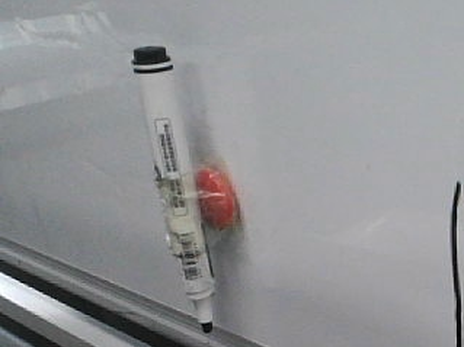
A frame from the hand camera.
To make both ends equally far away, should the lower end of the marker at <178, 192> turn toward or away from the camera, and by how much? Turn it toward the camera by 22 deg.
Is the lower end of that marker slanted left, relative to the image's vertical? No.
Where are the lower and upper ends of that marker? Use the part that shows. <207, 332> and <148, 46>
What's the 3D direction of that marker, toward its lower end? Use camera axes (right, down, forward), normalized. (0.14, 0.93, 0.34)
